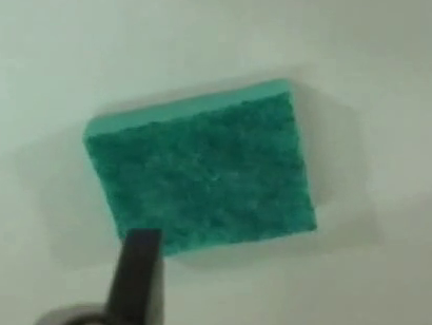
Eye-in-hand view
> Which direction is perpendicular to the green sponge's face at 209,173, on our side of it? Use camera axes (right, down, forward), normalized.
(-0.02, 0.39, -0.92)
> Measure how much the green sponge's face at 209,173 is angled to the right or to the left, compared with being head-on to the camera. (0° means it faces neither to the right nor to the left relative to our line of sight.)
2 degrees left
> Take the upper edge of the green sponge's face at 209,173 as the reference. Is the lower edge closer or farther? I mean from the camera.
Farther
